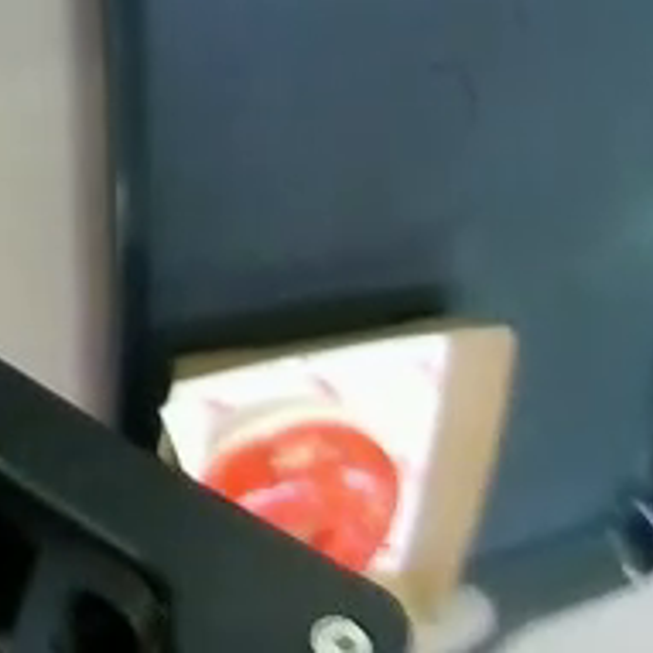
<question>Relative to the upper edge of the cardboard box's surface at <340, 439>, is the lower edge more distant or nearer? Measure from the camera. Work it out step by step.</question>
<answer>Normal (right, down, forward): (0.38, 0.39, -0.84)
Result: more distant</answer>
